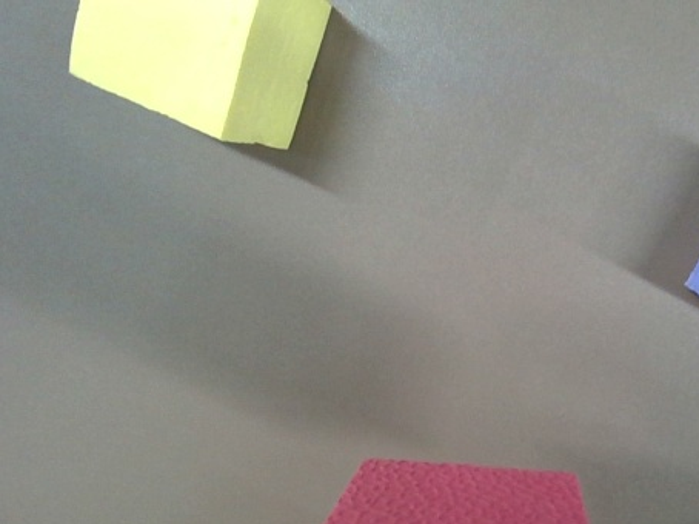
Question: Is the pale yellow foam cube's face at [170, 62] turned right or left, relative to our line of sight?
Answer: Left

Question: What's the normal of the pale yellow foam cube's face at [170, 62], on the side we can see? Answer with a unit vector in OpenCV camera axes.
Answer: (-0.29, 0.10, -0.95)

